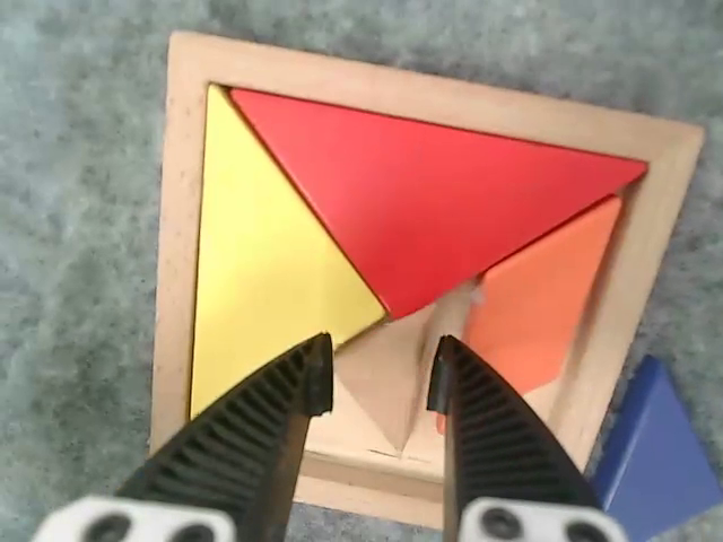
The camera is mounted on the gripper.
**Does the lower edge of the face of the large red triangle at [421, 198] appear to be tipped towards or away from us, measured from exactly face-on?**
Away.

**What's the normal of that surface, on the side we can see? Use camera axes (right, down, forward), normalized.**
x=-0.14, y=0.28, z=-0.95

